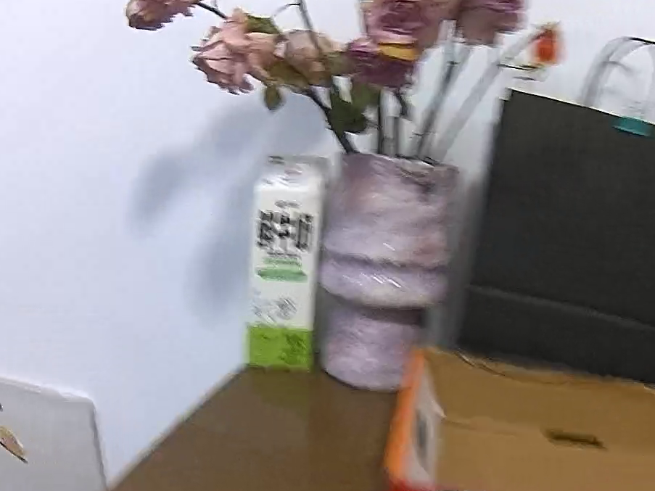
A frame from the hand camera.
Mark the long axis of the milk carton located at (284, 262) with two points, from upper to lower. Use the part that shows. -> (294, 157) and (280, 369)
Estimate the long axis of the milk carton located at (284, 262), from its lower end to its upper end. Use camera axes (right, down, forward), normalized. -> (0.07, -0.99, -0.14)
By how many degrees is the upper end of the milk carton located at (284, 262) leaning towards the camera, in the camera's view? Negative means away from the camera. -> 11
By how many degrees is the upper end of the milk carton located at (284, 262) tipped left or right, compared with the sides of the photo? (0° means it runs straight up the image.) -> 4 deg right
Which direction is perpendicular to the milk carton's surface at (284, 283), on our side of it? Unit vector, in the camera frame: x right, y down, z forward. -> (-0.13, 0.14, -0.98)
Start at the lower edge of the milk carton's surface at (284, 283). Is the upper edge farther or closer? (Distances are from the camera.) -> Closer
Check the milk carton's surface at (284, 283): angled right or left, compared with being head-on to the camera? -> Left
